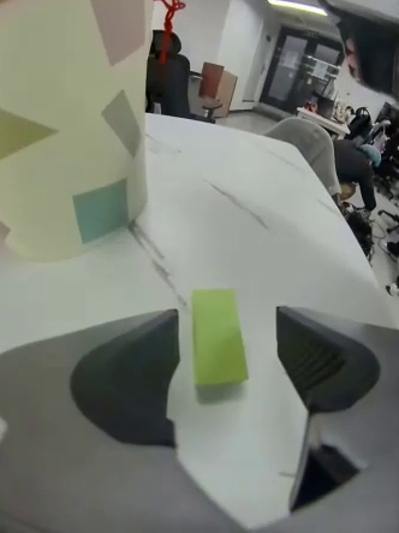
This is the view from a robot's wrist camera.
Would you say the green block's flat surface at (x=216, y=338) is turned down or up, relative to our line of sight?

up

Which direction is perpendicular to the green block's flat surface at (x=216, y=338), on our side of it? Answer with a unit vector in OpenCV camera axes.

[0.03, -0.50, -0.86]

